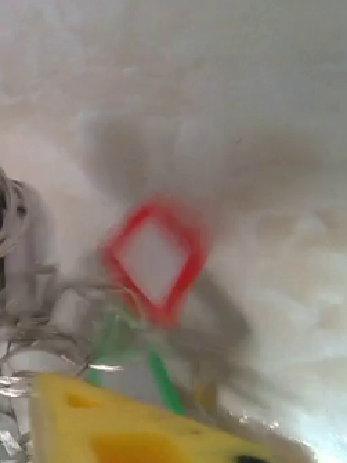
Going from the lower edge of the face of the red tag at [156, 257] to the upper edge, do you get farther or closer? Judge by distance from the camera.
closer
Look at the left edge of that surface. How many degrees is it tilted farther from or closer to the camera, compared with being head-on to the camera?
33° farther
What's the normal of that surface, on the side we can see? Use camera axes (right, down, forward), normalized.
(-0.52, 0.09, -0.85)
